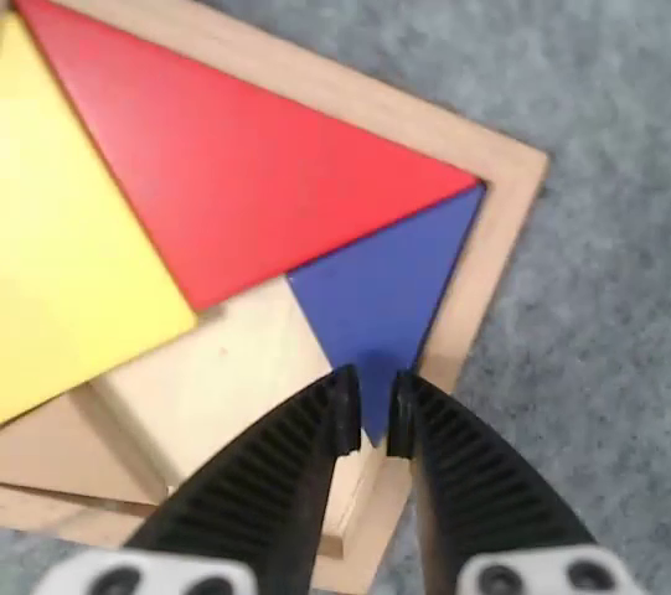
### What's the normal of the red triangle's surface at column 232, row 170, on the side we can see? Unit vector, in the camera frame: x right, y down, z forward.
x=0.05, y=0.27, z=-0.96

